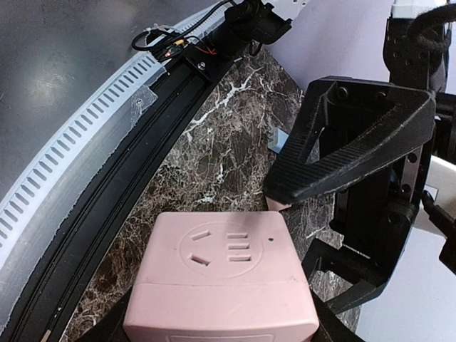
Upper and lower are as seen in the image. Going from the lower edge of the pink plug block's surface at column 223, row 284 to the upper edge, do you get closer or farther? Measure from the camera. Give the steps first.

Normal (right, down, forward): x=-0.01, y=-0.90, z=-0.44
Result: Farther.

